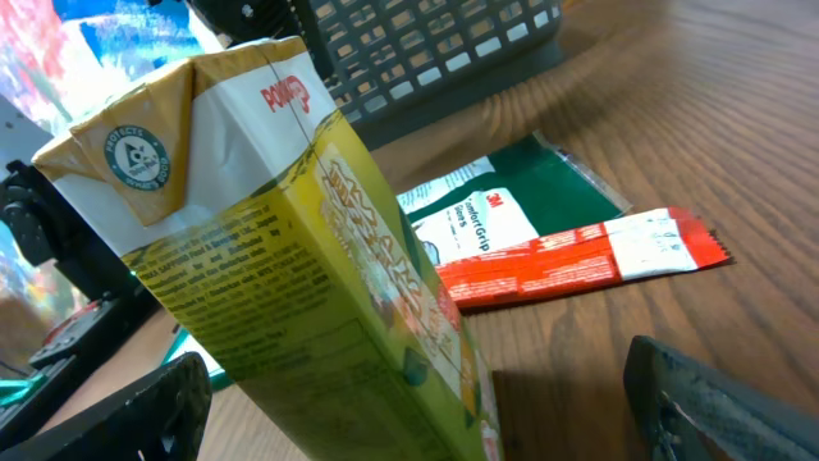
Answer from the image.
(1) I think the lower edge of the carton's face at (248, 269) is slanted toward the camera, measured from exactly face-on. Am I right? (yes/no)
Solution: No
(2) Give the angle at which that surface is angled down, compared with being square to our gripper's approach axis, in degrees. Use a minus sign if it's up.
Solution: 1
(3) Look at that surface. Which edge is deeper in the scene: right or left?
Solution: The left edge
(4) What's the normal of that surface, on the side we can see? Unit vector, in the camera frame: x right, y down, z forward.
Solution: x=-0.08, y=0.43, z=-0.90
